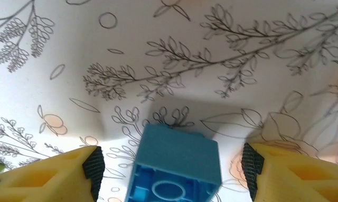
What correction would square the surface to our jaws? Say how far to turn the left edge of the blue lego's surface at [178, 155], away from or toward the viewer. Turn it away from the viewer by 11 deg
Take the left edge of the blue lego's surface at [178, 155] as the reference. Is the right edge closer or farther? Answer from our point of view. Farther
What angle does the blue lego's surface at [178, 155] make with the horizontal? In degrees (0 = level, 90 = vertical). 88 deg
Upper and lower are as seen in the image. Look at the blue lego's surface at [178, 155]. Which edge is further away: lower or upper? The upper edge
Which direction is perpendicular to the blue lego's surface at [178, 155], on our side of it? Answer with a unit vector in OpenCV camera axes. (0.17, -0.79, -0.59)
